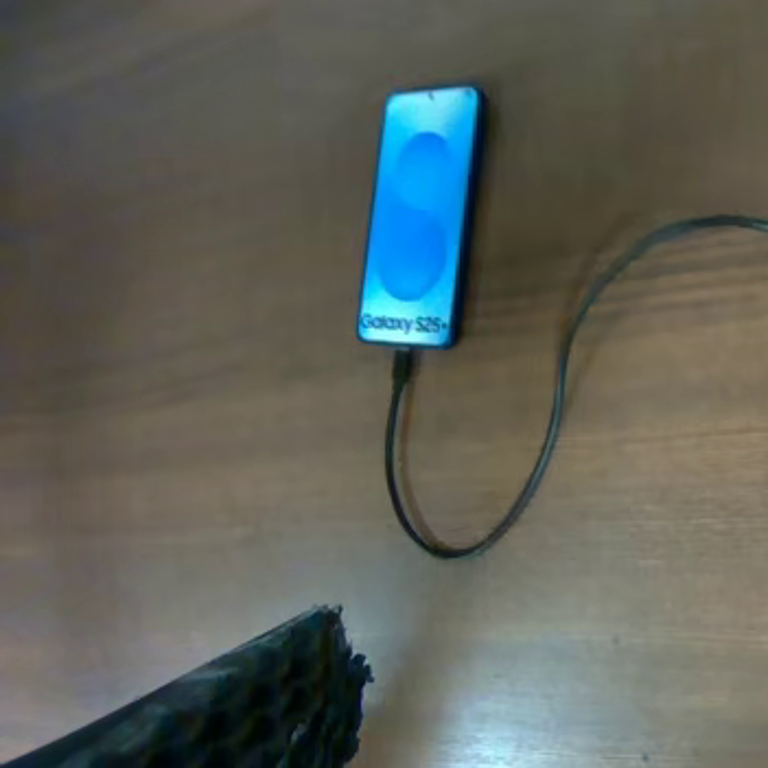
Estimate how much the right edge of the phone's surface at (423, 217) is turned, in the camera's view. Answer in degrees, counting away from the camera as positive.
-43
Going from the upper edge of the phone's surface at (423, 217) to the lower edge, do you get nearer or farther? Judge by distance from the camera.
nearer
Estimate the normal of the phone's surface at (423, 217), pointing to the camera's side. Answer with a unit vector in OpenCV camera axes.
x=-0.70, y=-0.09, z=-0.71
